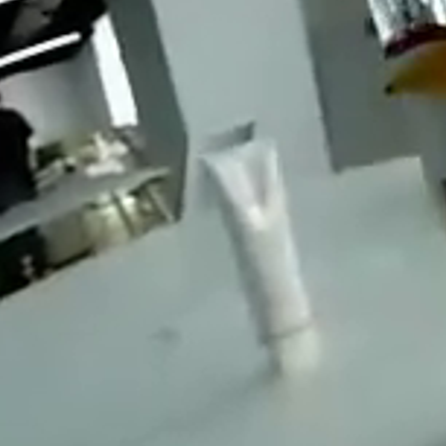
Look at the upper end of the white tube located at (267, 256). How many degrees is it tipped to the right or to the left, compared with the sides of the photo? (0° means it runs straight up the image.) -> Left by 14 degrees
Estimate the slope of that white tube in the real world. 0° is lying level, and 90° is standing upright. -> 89 degrees
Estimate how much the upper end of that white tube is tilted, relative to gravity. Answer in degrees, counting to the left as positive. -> 1
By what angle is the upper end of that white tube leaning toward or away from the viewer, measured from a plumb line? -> Away by 1 degree
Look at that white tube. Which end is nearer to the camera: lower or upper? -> Upper
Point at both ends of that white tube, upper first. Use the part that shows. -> (239, 144) and (295, 369)
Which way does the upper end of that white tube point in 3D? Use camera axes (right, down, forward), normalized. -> (-0.26, -0.95, -0.18)
